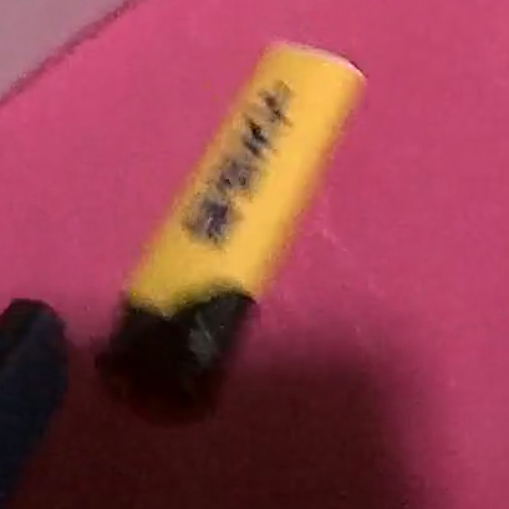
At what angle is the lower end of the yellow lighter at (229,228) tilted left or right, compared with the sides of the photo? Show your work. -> Ends: lower (133,405); upper (327,51)
Result: left by 29 degrees
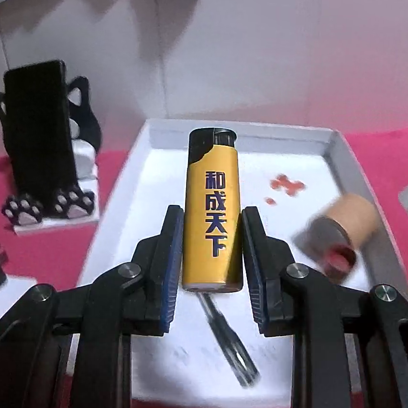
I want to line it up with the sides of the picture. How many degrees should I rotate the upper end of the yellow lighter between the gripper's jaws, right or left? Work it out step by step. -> Ends: upper (216,127); lower (209,292)
Result: turn it left by 2 degrees
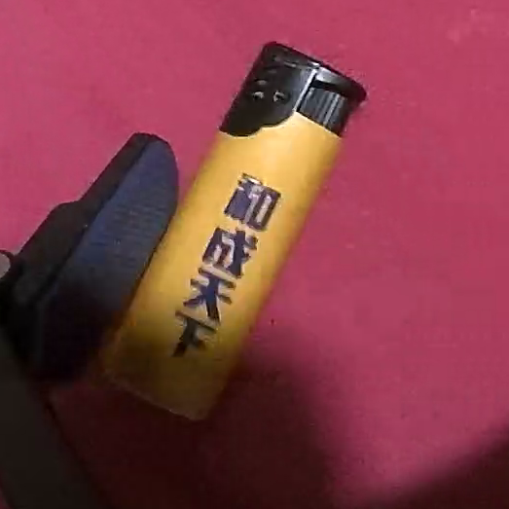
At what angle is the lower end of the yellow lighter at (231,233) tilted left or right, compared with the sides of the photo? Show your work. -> Ends: lower (153,406); upper (316,59)
Result: left by 25 degrees
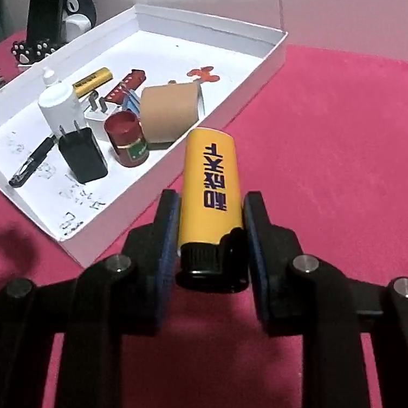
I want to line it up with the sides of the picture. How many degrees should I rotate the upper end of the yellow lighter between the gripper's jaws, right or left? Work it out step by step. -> Ends: upper (207,127); lower (217,292)
Result: turn it right by 3 degrees
